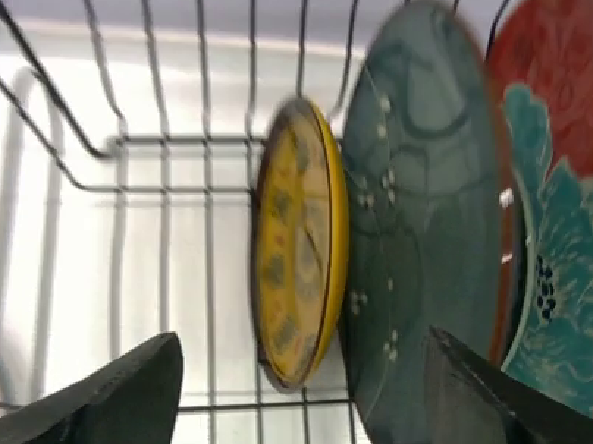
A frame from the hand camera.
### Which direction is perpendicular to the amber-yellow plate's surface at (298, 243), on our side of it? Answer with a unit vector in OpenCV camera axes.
(-0.95, -0.06, -0.31)

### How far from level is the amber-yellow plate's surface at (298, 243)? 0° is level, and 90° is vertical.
77 degrees

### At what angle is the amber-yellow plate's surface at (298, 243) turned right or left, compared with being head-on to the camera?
left by 71 degrees

